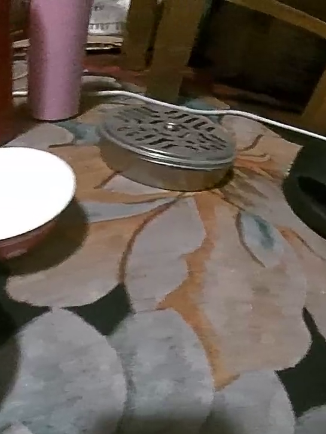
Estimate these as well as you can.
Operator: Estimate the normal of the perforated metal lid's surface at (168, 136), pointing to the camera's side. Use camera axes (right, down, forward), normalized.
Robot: [0.21, -0.77, -0.60]
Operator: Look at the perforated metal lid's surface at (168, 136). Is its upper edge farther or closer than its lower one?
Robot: farther
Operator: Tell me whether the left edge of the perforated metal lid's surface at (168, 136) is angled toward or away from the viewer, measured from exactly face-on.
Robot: toward
